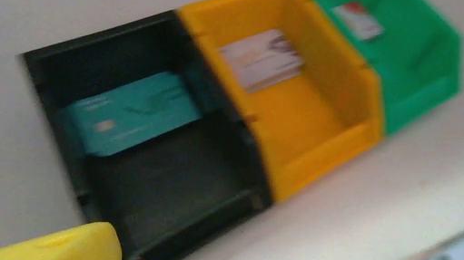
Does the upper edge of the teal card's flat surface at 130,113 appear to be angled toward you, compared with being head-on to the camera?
no
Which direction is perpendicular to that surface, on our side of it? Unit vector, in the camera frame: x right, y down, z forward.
x=0.06, y=-0.41, z=-0.91
